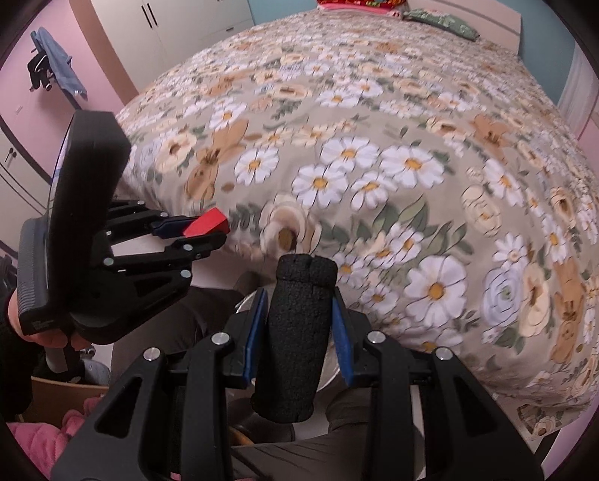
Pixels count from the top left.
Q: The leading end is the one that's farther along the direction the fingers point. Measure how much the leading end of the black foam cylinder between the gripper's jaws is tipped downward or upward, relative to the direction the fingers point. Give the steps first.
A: Ends: upper (310, 254); lower (280, 423)
Axis, lower to upper (right, down, forward): (0.16, -0.92, 0.35)
Fingers: (-0.01, -0.26, 0.97)
Result: 54 degrees upward.
